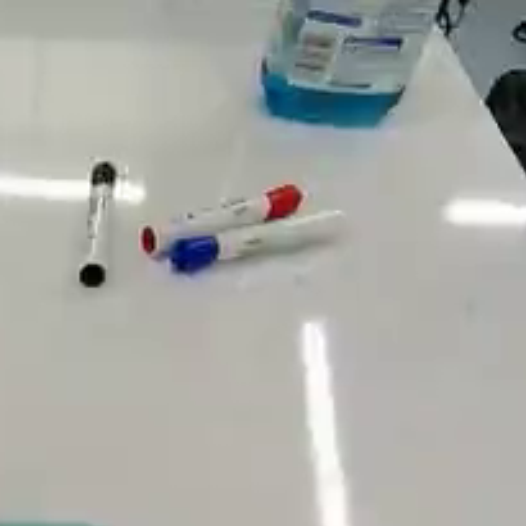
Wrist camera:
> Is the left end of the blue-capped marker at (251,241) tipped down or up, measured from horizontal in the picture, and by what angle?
12 degrees down.
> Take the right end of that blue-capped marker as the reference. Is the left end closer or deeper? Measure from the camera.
Closer.
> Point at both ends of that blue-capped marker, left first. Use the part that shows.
(168,259) and (342,222)
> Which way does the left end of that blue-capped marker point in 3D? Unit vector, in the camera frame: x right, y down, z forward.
x=-0.78, y=0.09, z=-0.62
